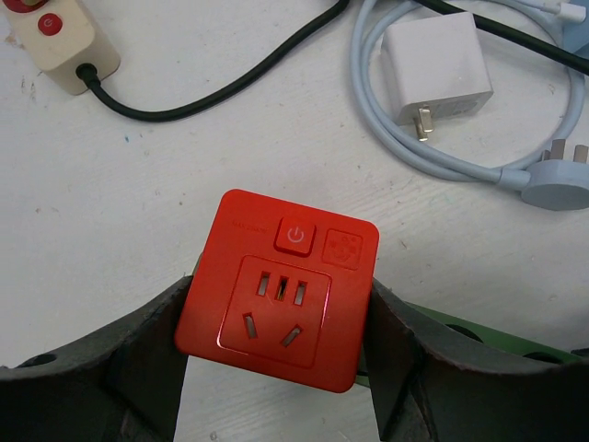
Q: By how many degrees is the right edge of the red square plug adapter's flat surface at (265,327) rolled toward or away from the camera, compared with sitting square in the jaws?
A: 0°.
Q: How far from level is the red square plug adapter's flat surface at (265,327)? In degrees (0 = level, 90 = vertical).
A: 9°.
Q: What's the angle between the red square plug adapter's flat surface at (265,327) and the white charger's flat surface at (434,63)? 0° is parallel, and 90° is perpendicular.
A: 11°.
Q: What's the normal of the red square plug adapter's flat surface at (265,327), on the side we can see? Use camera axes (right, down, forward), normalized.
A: [0.01, -0.32, -0.95]
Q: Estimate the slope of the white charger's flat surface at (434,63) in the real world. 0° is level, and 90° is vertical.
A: 2°.
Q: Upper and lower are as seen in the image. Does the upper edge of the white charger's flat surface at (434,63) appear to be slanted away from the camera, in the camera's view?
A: Yes.
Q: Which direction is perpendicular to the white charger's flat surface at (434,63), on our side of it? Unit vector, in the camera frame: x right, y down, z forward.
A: [-0.11, -0.17, -0.98]
